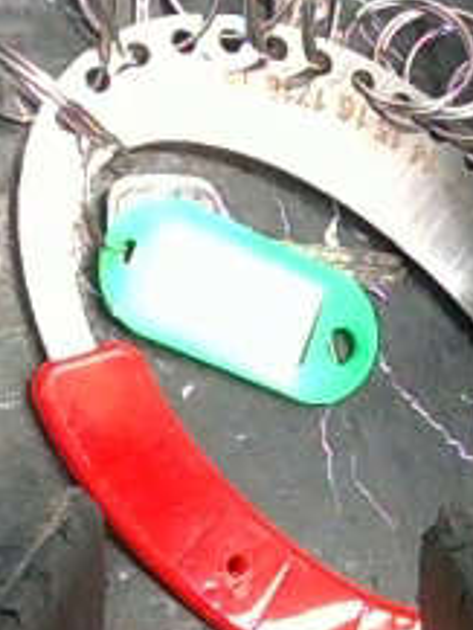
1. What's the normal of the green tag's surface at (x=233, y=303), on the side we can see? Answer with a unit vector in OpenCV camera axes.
x=0.41, y=-0.13, z=-0.90
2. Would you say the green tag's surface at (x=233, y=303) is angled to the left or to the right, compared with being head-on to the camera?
To the right.
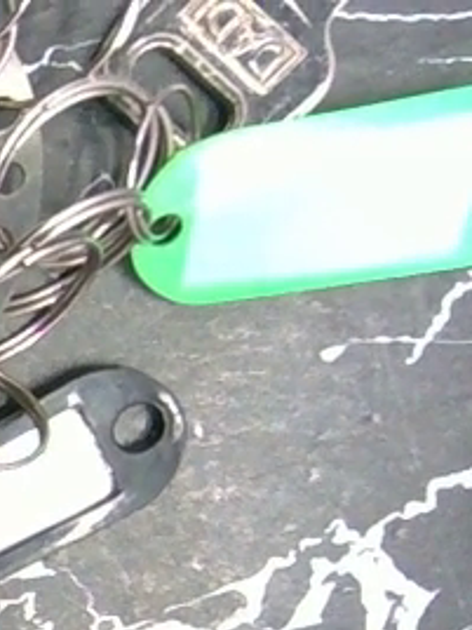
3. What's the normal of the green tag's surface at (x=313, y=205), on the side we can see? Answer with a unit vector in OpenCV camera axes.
x=0.41, y=0.00, z=-0.91
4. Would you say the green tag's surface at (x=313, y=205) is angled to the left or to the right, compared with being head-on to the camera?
To the right.
